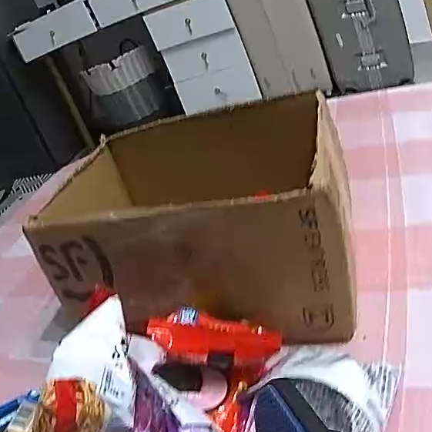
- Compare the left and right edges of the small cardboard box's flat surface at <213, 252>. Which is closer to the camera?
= right
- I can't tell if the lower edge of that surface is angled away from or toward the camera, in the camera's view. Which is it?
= away
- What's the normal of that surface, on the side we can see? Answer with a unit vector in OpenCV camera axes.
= [-0.25, 0.49, -0.83]
